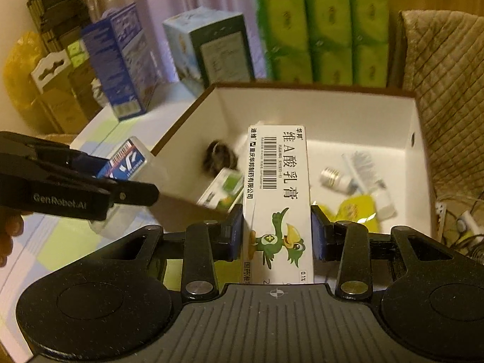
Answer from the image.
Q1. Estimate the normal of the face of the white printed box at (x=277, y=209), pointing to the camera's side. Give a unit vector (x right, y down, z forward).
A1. [-0.14, -0.46, -0.88]

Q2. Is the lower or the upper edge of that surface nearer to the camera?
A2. the lower edge

